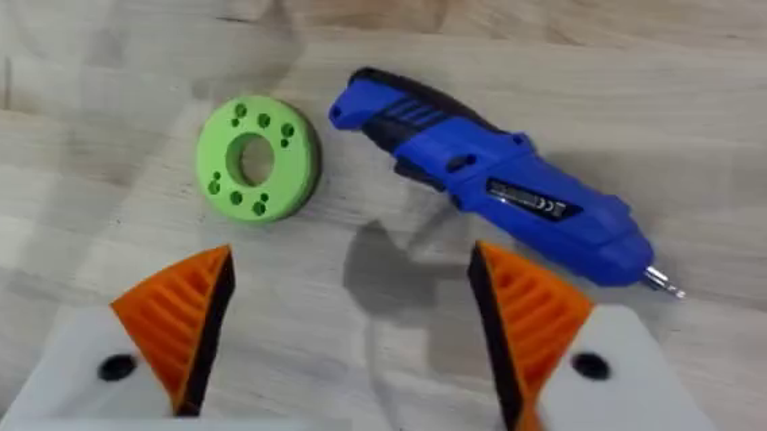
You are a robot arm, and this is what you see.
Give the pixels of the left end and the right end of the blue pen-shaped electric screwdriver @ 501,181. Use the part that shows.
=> 346,81 and 681,298
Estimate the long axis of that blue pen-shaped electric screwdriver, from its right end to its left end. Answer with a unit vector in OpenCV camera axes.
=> x=-0.80, y=-0.57, z=0.17
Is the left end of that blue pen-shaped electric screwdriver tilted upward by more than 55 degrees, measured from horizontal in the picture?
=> No.
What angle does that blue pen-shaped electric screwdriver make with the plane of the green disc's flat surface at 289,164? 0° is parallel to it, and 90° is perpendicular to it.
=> 1 degree.
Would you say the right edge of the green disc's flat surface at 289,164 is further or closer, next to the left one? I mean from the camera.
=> Closer.
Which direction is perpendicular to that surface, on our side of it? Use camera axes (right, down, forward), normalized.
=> x=-0.21, y=0.02, z=-0.98
